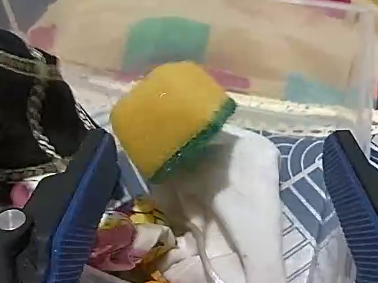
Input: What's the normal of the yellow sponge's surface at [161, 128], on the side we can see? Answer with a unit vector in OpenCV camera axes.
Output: (-0.36, -0.26, -0.90)
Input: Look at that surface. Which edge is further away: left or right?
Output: the left edge
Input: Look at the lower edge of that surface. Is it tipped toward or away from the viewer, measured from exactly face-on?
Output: toward the viewer
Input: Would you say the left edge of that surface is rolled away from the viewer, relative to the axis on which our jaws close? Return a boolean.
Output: true
